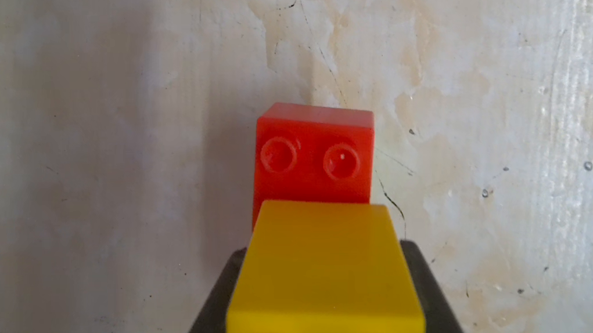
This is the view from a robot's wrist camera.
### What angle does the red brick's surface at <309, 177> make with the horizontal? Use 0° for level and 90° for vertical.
7 deg

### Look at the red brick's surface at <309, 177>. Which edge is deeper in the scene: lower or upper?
Lower

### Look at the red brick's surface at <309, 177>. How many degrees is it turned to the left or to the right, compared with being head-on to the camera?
2 deg left

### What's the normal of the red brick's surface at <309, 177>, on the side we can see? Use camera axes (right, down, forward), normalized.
(-0.06, 0.27, -0.96)

